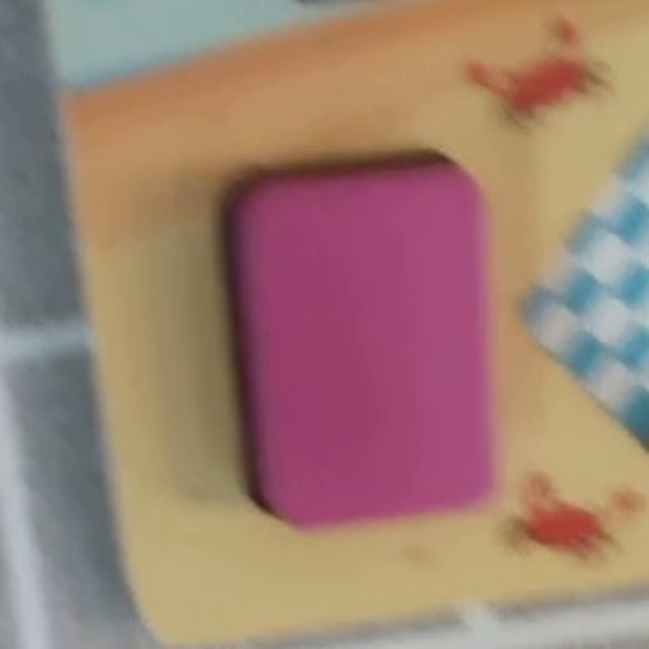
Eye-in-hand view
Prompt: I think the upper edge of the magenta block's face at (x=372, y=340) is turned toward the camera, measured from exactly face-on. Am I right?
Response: yes

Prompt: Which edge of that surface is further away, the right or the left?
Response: right

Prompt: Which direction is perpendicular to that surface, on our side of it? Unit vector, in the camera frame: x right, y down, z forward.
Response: (0.13, 0.17, -0.98)

